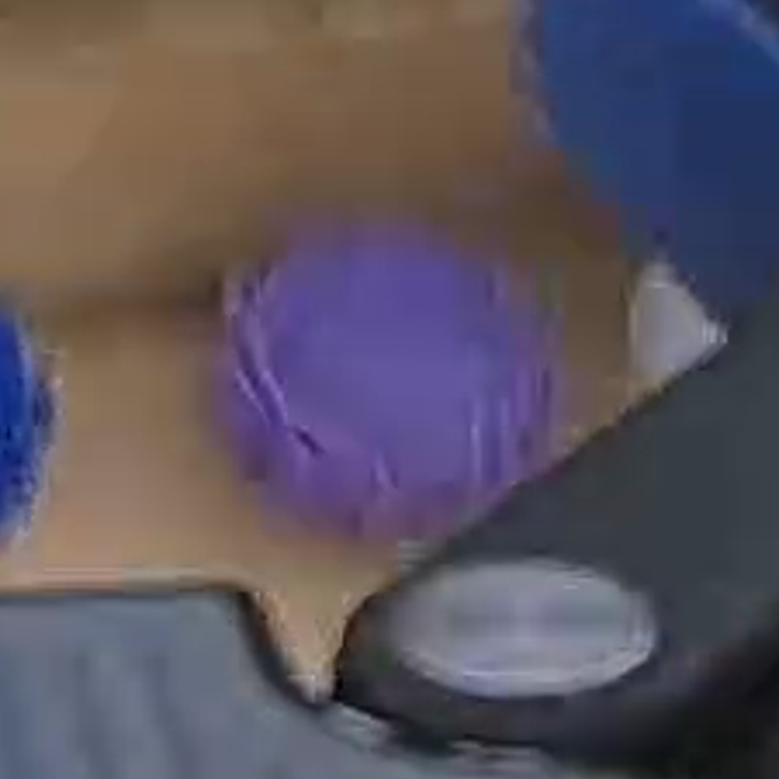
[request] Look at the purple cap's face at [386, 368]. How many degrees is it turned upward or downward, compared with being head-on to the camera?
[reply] Upward by 28°
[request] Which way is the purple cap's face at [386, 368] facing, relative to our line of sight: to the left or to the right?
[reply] To the right
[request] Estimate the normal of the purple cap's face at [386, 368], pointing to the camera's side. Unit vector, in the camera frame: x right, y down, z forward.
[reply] (0.29, -0.45, -0.85)
